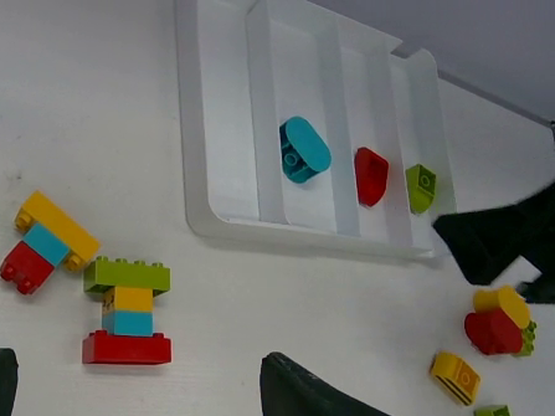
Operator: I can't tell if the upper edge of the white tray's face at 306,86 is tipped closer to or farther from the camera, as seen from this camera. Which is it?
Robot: farther from the camera
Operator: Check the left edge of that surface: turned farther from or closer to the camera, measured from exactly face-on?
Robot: closer to the camera
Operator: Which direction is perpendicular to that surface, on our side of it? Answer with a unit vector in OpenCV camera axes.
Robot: (0.61, -0.33, -0.72)
